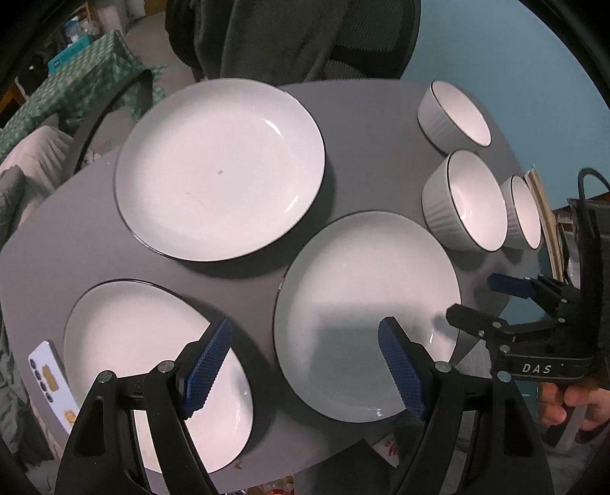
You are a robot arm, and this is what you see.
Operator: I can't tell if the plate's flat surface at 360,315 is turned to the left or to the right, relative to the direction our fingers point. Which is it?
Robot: To the right
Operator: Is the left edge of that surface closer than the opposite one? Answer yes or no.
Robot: Yes
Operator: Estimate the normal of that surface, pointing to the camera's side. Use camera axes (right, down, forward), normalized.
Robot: (0.22, -0.17, -0.96)
